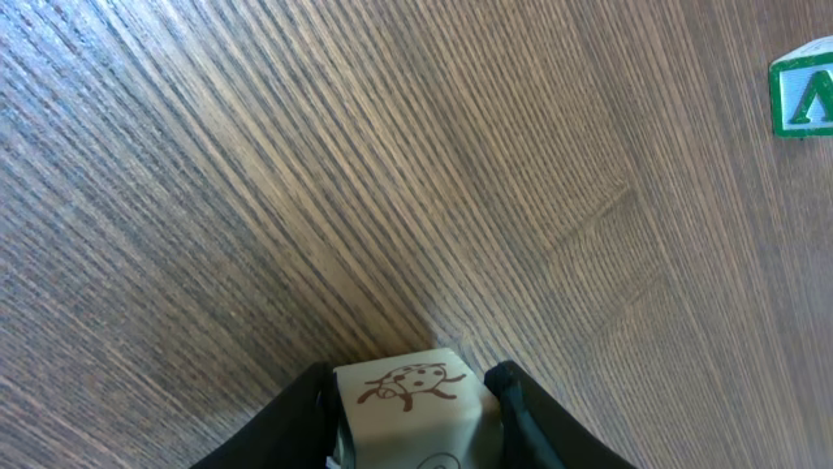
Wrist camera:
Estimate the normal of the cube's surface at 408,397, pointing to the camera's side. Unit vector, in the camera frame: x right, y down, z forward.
x=-0.01, y=-0.97, z=-0.22
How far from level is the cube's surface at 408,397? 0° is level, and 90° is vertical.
87 deg
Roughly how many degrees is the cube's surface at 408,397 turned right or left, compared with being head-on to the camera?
left by 2 deg
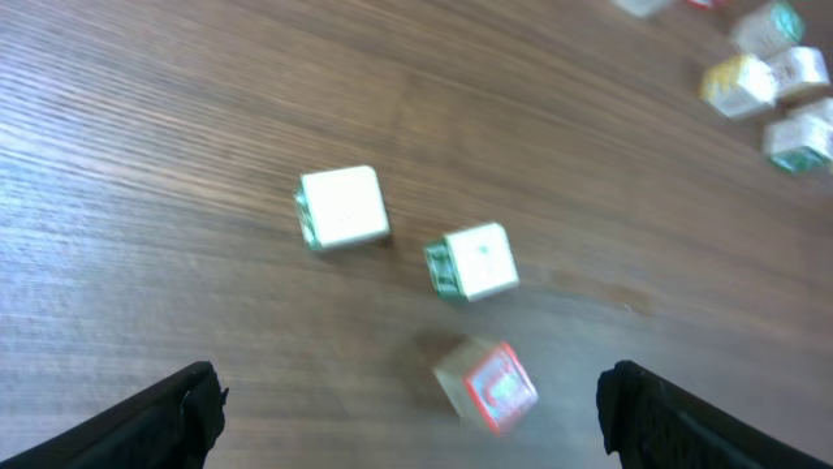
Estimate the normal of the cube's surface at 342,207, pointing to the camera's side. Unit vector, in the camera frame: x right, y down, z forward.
x=0.36, y=-0.15, z=-0.92
